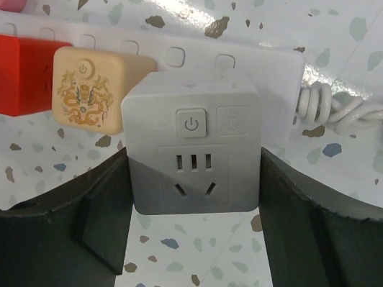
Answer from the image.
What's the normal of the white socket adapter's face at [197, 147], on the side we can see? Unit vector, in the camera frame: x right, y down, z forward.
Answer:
x=-0.03, y=0.36, z=-0.93
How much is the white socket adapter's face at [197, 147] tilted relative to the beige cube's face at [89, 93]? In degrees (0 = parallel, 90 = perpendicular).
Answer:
14 degrees.
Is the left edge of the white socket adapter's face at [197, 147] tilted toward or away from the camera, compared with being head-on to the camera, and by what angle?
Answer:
Away by 1 degree.
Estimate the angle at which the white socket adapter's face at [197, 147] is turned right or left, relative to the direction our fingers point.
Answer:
0 degrees.
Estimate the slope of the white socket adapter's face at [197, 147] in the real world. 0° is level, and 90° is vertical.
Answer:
14 degrees.
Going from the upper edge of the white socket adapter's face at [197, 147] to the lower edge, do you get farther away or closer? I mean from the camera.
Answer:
Farther away.
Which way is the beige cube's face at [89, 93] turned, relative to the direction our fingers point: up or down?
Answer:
Up.
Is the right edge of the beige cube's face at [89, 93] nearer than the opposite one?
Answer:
Yes.
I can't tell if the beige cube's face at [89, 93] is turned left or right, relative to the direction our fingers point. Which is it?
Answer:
Left.
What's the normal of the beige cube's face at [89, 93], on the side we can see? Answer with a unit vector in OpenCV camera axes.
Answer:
x=-0.25, y=0.24, z=-0.94
